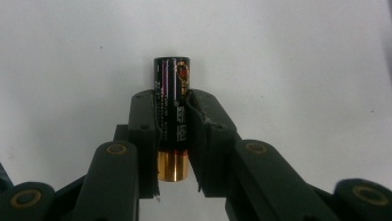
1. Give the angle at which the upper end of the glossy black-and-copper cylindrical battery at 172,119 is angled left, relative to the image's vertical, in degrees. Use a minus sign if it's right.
2
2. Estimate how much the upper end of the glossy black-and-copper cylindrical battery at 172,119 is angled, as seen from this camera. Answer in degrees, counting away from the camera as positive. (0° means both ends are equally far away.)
-12
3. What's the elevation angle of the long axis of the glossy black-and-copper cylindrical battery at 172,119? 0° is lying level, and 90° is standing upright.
0°
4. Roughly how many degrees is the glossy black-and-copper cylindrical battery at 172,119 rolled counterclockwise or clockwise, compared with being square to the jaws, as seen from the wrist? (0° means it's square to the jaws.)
3° counterclockwise
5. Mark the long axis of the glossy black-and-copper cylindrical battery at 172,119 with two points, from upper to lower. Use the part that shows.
170,57 and 173,181
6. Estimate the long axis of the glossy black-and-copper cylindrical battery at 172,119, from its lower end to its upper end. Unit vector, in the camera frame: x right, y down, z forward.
x=-0.01, y=-0.99, z=-0.16
